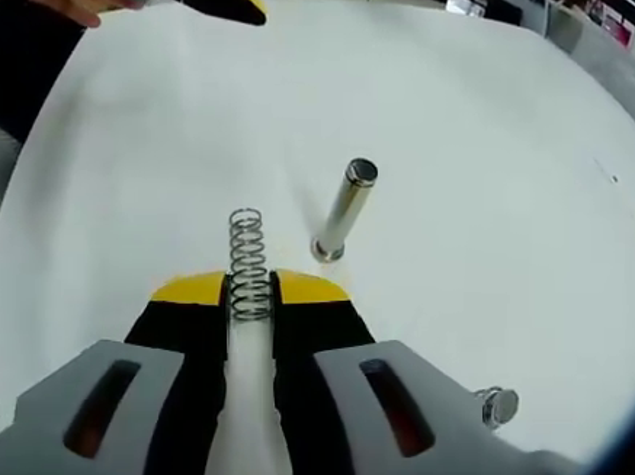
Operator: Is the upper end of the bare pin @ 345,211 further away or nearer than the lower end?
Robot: nearer
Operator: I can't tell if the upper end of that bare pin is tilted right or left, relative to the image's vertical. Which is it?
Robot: right
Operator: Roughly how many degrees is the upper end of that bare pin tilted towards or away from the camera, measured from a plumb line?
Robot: towards by 3°
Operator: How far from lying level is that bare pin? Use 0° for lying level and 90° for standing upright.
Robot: 86°
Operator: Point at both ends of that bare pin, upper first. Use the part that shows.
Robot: 368,159 and 319,260
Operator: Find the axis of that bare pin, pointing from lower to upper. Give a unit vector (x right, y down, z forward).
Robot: x=0.20, y=-0.47, z=-0.86
